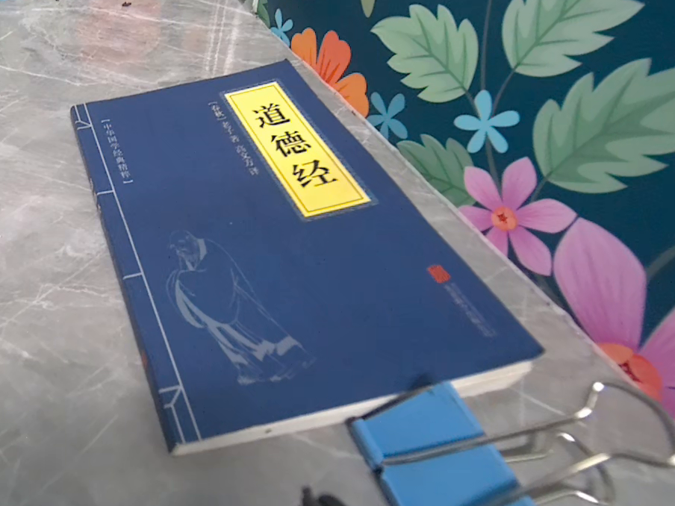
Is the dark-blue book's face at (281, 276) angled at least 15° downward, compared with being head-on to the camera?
no
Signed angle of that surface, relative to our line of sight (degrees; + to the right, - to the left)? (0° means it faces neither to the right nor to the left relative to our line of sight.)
16
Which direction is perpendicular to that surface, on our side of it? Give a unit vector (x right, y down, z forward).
[0.27, -0.64, -0.72]
